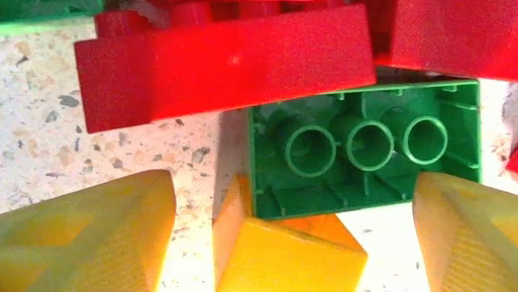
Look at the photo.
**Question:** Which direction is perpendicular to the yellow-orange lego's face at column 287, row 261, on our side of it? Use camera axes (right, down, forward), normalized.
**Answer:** [0.06, 0.23, -0.97]

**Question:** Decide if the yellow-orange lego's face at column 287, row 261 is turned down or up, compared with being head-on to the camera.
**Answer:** Down

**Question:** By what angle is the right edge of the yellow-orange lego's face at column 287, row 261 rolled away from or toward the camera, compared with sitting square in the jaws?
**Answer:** Away by 9 deg

